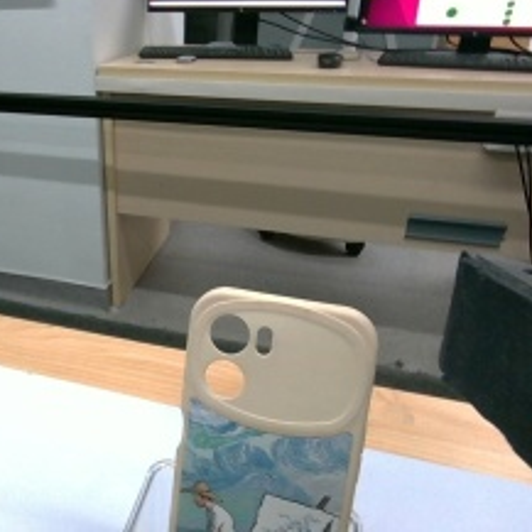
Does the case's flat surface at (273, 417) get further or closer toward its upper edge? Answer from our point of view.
Closer.
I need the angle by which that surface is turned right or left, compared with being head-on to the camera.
Left by 8 deg.
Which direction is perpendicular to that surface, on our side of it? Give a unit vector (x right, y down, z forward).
[-0.13, 0.16, -0.98]
